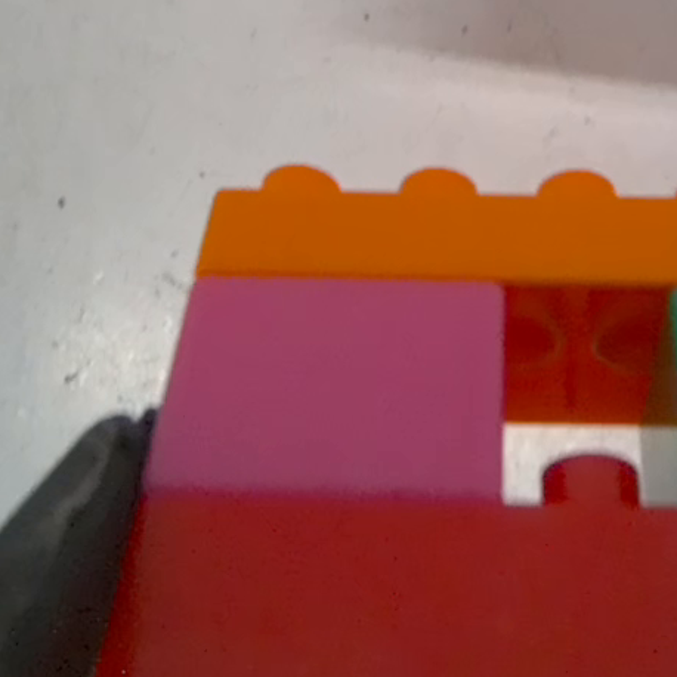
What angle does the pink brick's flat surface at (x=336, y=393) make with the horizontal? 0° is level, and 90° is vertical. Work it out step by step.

Normal (right, down, forward): x=-0.07, y=-0.54, z=-0.84
Up: x=-0.26, y=0.46, z=-0.85
Result: 61 degrees

